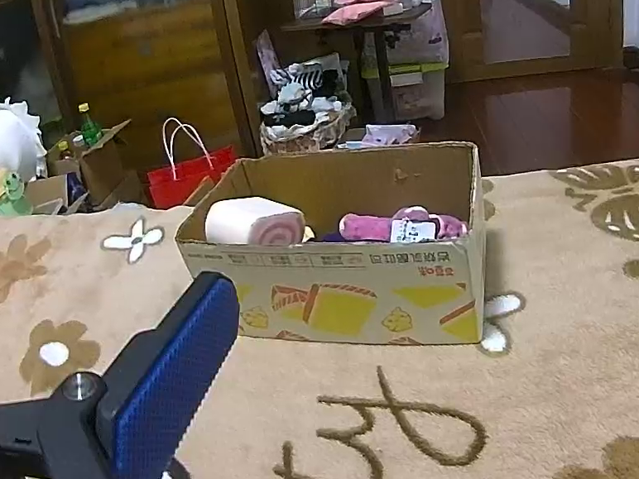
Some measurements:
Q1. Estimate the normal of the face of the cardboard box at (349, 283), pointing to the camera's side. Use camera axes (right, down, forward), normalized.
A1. [-0.27, 0.63, -0.73]

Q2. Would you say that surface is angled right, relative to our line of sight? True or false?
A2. False.

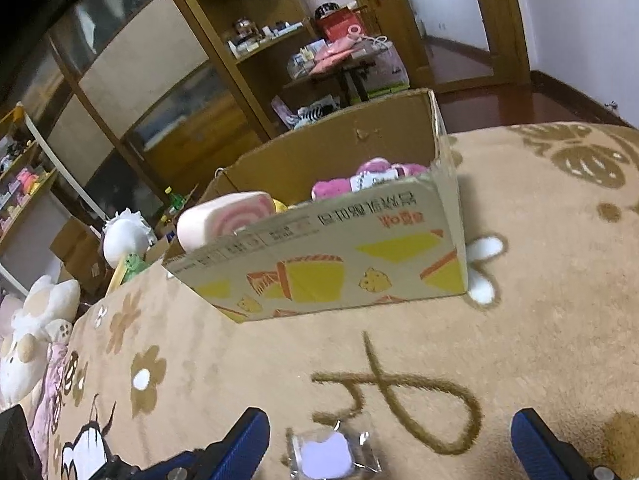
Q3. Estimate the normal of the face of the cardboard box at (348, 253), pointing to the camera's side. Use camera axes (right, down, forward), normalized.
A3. [-0.20, 0.73, -0.65]

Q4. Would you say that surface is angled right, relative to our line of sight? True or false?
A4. False.

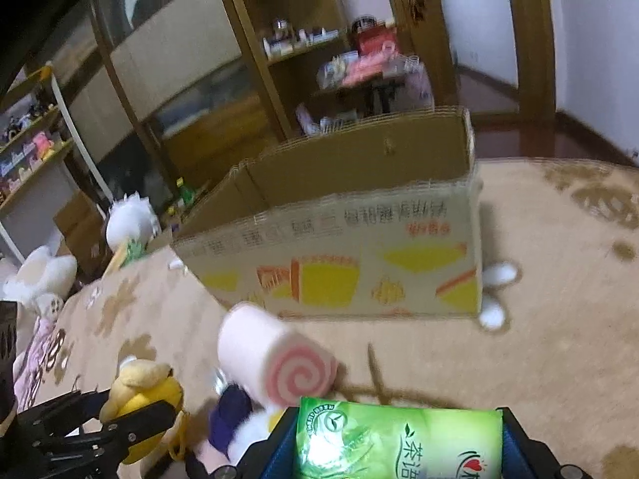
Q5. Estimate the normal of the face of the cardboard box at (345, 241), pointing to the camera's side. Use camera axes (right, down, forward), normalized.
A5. [-0.30, 0.66, -0.69]

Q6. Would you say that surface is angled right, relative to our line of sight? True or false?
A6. False.

